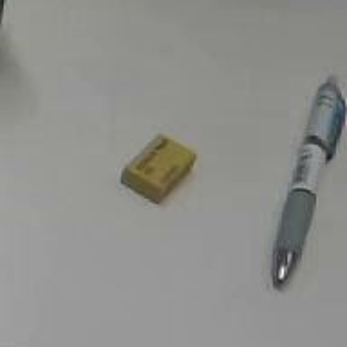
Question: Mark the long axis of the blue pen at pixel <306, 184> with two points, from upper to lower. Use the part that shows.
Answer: <337, 77> and <275, 287>

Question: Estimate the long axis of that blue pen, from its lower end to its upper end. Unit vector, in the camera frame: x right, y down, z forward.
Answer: x=0.25, y=-0.67, z=0.70

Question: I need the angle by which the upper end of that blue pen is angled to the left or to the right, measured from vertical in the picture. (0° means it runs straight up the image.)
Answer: Right by 17 deg.

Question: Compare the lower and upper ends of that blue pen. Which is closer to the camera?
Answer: Lower.

